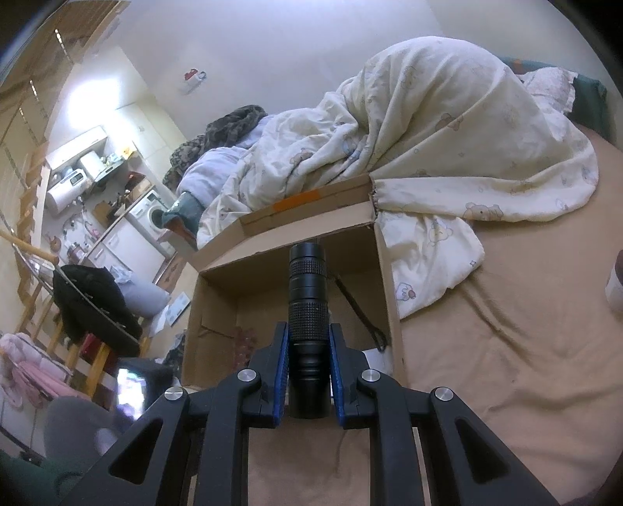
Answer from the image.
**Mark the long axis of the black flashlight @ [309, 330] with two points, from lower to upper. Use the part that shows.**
[311, 419] and [307, 241]

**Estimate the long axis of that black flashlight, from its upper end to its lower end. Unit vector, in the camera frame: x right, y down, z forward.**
[0.02, 0.88, -0.47]

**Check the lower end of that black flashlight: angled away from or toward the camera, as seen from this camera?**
Toward.

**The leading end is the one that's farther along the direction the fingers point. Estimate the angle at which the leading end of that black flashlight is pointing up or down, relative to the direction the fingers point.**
51° up.

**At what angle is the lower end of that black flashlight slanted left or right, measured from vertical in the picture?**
1° right.

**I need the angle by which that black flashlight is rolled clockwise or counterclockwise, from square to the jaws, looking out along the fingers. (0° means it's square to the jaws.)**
1° counterclockwise.

